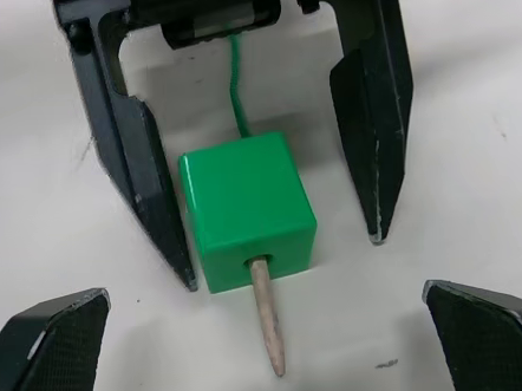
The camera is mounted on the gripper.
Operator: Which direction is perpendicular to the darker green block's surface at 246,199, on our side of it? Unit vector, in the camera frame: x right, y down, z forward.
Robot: [0.01, -0.48, -0.88]
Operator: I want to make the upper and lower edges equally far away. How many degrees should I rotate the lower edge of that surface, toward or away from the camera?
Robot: Turn it away from the camera by 28°
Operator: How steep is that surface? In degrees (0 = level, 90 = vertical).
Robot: 3°
